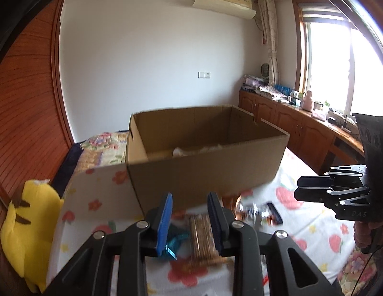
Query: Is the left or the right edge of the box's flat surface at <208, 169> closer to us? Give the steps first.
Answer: Normal (right, down, forward): x=0.34, y=0.50, z=-0.80
Result: Left.
